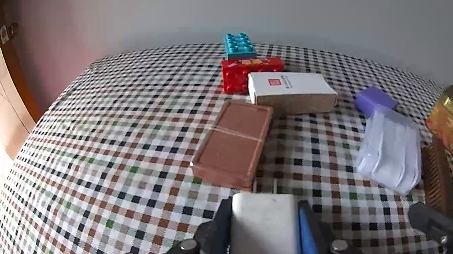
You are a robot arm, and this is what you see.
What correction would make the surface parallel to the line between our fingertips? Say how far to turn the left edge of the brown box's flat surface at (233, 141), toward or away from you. turn it away from me by 2 deg
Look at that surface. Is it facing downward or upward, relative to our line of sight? up
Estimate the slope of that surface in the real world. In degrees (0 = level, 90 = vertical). 2 deg
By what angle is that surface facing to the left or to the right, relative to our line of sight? left by 5 deg
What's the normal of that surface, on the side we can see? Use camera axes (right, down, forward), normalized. x=-0.08, y=-0.70, z=-0.71
